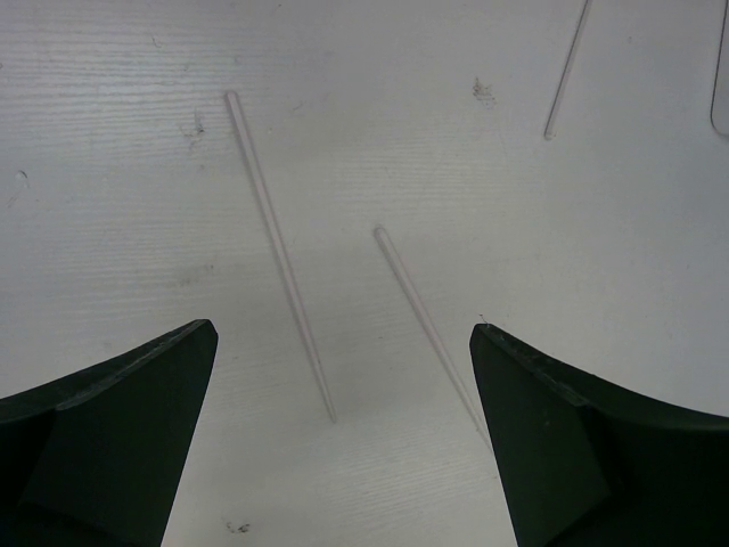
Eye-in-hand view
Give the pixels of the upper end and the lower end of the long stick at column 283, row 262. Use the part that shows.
column 229, row 91 and column 334, row 422
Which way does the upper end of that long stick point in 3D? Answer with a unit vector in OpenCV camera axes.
[-0.24, -0.93, -0.28]
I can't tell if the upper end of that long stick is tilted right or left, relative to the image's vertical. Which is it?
Left
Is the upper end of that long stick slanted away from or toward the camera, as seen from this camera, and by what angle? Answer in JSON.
{"direction": "toward", "degrees": 14}
